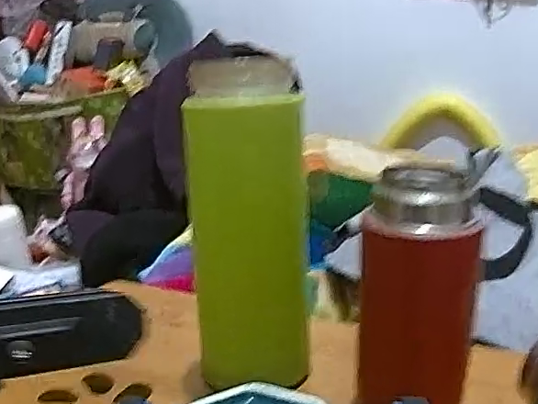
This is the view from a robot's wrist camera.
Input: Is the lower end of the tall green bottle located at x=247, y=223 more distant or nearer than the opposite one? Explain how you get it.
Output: Ends: lower x=260, y=389; upper x=235, y=58
Axis, upper to lower (right, down, forward): (0.06, 0.97, 0.25)
Result: more distant
